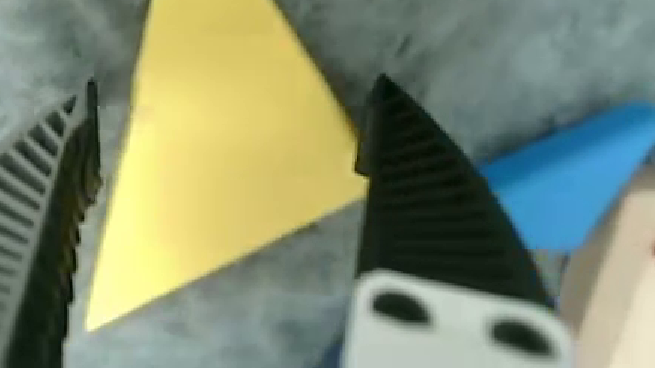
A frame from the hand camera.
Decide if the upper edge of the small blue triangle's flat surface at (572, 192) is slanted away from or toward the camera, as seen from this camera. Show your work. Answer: Normal (right, down, forward): x=0.26, y=0.64, z=-0.72
Result: Toward the camera.
